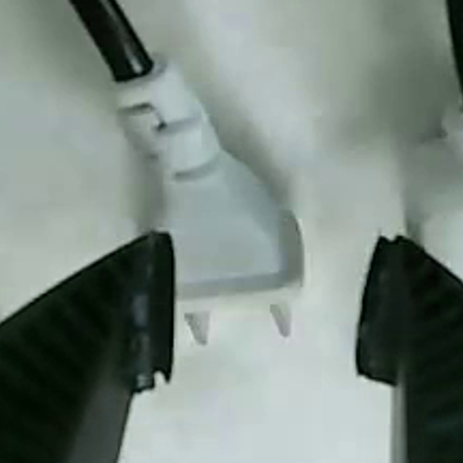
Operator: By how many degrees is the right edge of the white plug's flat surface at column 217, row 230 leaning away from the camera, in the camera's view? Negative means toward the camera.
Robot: 0
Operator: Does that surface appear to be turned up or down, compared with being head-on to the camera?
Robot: down
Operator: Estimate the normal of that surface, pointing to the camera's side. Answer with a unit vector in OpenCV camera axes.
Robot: x=0.01, y=0.41, z=-0.91
